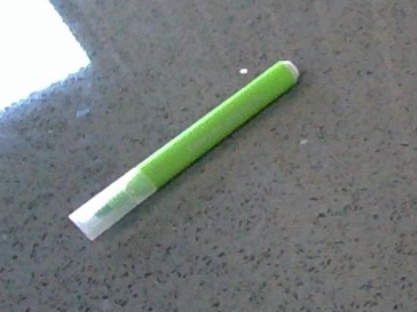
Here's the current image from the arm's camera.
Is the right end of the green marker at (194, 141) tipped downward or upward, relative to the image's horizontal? up
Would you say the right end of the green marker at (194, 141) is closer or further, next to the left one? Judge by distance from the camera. further
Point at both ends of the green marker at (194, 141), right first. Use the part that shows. (294, 66) and (79, 228)
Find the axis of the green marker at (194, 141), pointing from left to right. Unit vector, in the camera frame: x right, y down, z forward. [0.75, -0.63, 0.20]
